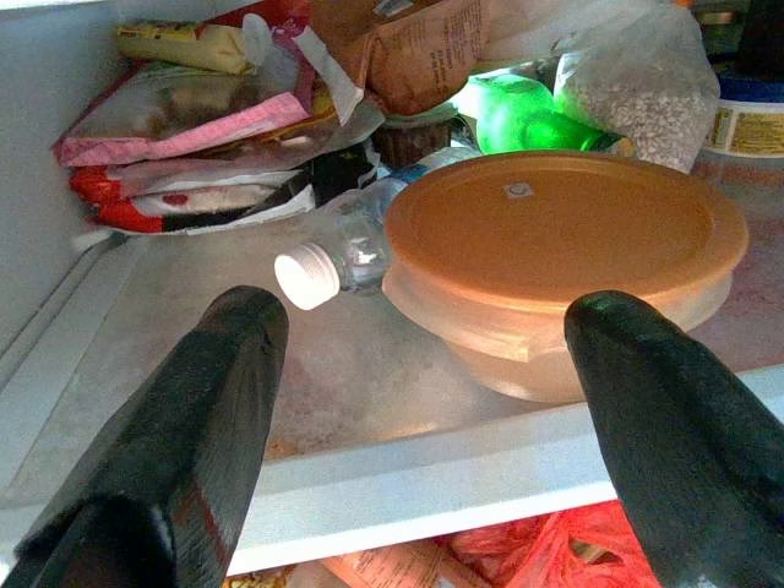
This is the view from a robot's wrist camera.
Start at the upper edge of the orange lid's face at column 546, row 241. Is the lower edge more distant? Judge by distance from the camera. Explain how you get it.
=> Normal (right, down, forward): x=-0.12, y=-0.83, z=-0.55
Result: No.
